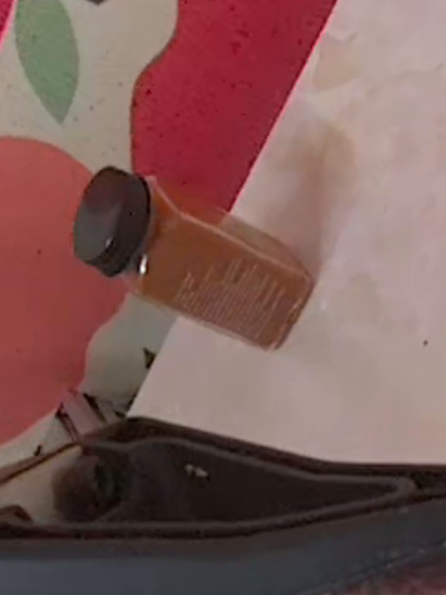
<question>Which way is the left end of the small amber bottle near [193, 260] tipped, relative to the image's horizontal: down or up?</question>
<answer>up</answer>
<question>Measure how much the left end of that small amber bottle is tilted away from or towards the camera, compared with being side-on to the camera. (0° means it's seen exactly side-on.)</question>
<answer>towards by 30 degrees</answer>
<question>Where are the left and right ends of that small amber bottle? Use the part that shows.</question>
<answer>[79, 204] and [301, 314]</answer>
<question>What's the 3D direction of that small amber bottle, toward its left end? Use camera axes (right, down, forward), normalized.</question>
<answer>x=-0.79, y=-0.34, z=-0.52</answer>
